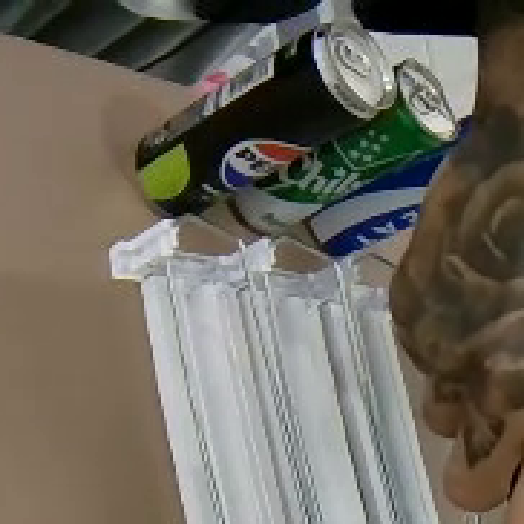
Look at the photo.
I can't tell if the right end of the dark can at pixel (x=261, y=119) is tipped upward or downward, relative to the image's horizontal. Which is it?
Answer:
upward
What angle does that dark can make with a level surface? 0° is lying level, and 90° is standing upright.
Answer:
87°
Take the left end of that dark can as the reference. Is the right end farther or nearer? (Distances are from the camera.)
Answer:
nearer
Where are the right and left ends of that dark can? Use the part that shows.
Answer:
(x=381, y=50) and (x=145, y=194)
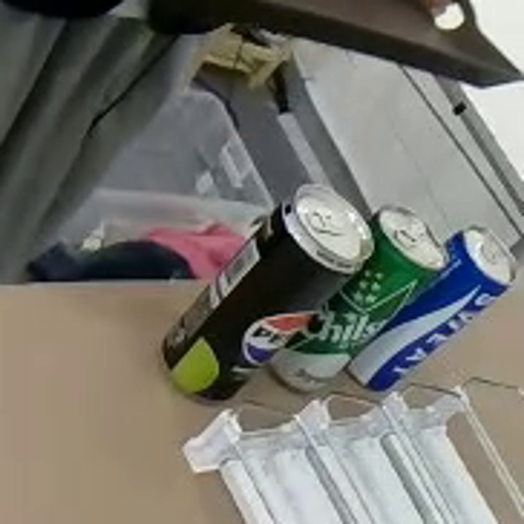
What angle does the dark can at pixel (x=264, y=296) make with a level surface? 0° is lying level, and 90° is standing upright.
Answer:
86°
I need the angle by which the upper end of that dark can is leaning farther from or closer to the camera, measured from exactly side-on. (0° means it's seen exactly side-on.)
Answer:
closer to the camera by 31°
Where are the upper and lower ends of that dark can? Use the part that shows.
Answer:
(x=354, y=207) and (x=178, y=388)
